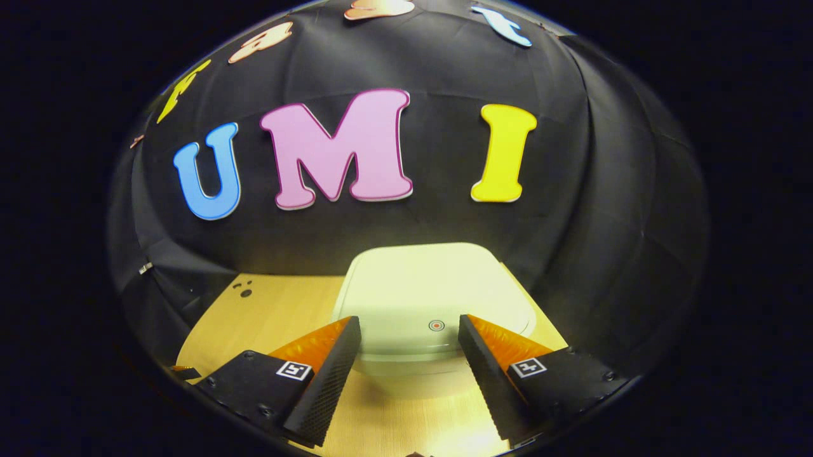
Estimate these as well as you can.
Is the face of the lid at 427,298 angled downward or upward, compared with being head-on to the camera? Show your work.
Normal (right, down, forward): x=-0.06, y=-0.92, z=-0.40
Result: up
